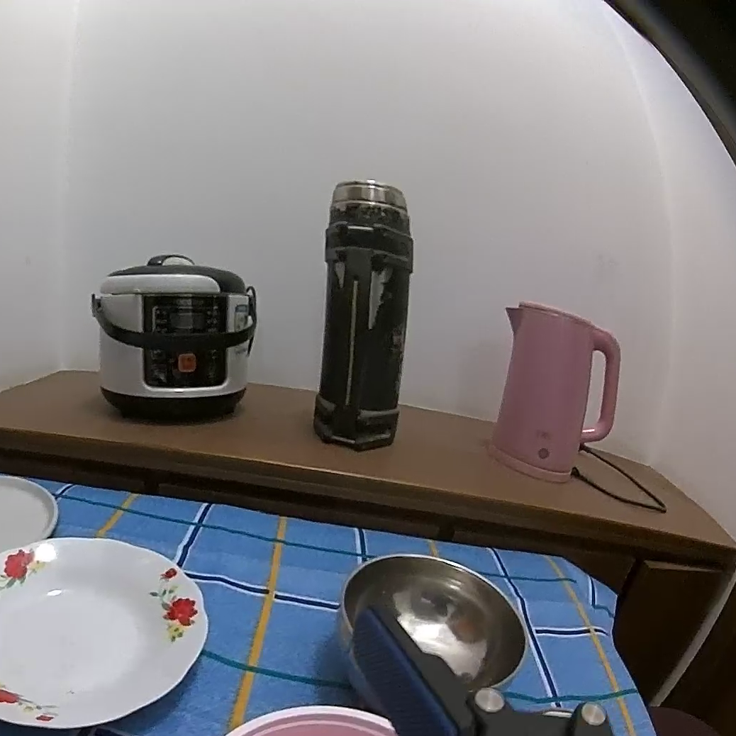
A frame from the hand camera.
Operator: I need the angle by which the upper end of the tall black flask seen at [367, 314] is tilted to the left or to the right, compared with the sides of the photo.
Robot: 5 deg to the right
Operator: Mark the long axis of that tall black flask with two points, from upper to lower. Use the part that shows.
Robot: [372, 181] and [350, 448]
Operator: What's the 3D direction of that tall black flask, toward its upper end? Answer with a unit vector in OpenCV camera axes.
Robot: x=0.15, y=-0.98, z=-0.11
